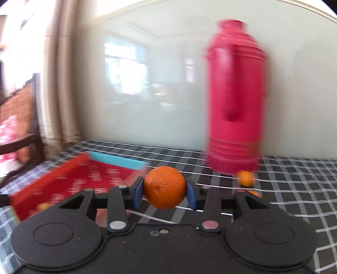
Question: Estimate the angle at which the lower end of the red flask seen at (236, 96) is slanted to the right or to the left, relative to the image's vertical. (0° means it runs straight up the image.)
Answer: left by 1°

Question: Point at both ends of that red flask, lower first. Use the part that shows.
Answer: (229, 174) and (231, 20)

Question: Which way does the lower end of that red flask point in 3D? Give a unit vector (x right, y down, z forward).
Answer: (0.06, 0.94, 0.34)

